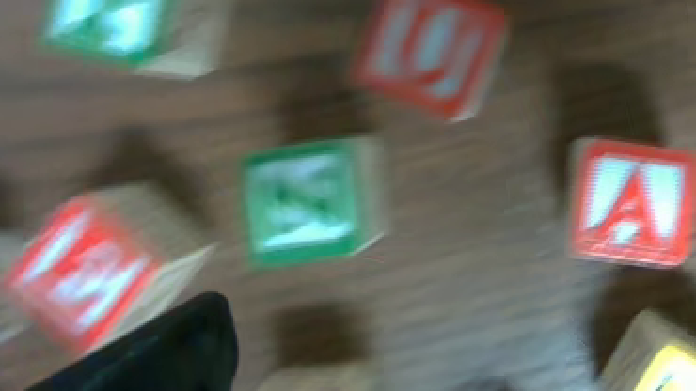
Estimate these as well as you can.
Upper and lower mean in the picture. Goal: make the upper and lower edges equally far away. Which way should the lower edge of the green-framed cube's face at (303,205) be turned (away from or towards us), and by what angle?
turn it 8 deg towards us
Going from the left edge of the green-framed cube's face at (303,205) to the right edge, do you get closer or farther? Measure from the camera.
closer
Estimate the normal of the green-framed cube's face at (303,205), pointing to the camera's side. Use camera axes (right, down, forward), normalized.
(-0.27, 0.12, -0.96)
